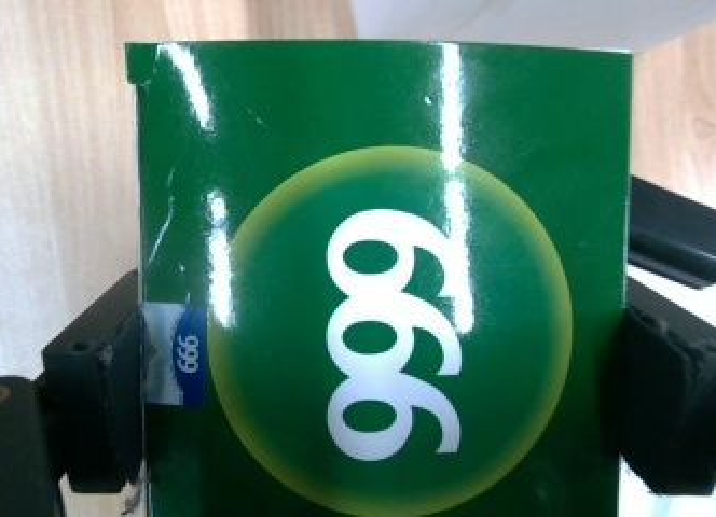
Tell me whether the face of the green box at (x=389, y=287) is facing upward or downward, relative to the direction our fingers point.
up
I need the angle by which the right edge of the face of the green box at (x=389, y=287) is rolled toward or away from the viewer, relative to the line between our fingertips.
0 deg
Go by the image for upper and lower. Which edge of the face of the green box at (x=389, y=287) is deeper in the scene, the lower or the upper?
lower
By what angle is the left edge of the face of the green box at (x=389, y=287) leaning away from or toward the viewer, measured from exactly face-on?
toward by 8 deg
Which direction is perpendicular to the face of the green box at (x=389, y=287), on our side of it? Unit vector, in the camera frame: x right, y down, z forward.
x=0.07, y=0.08, z=-0.99
